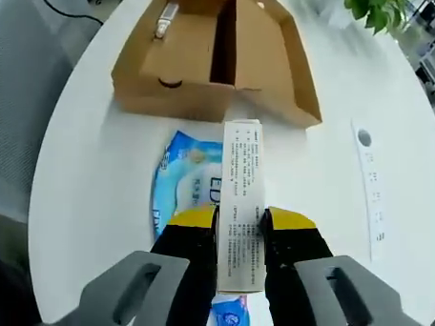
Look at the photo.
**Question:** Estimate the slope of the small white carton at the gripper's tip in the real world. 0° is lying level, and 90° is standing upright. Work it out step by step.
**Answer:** Ends: upper (243, 120); lower (240, 293)
Axis, lower to upper (right, down, forward): x=0.08, y=-0.91, z=0.41
Up: x=0.15, y=-0.28, z=-0.95
Result: 7 deg

